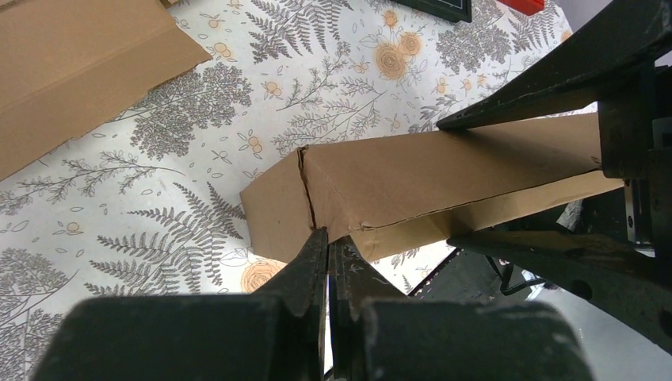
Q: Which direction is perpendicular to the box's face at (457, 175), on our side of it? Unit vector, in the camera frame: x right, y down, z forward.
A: x=0.11, y=-0.80, z=-0.58
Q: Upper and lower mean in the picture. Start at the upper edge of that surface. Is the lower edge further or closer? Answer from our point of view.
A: Closer
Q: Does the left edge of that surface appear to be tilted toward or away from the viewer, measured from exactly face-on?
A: Toward
